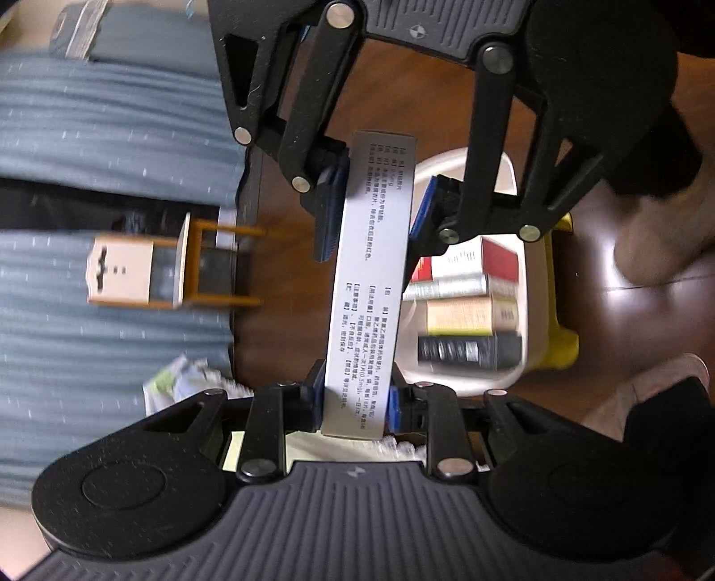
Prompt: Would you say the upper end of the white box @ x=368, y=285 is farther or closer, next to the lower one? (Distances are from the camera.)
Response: Closer.

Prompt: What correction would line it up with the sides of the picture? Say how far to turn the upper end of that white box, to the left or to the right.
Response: Turn it left by 7 deg.

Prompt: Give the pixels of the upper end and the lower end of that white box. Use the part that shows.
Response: x=385, y=133 and x=350, y=437

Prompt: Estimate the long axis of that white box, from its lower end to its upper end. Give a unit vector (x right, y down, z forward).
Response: [0.11, -0.98, -0.17]

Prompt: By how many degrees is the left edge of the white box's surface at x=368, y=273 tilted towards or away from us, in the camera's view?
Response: Away by 3 deg.

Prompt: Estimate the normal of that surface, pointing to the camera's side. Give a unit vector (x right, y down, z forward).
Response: [-0.08, 0.16, -0.98]

